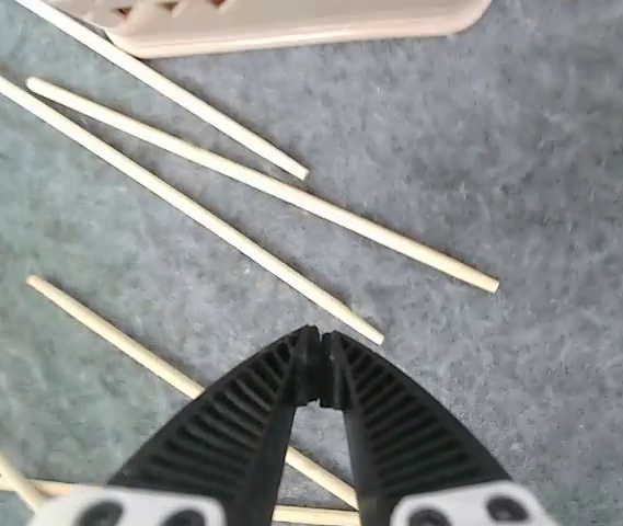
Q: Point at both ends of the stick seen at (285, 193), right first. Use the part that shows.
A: (498, 286) and (27, 80)
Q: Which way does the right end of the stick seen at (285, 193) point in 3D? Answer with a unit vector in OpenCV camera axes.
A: (0.89, 0.40, -0.19)
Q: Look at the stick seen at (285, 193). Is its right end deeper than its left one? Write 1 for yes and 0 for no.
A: 0
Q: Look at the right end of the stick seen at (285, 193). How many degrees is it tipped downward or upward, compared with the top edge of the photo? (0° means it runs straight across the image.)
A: 24° downward
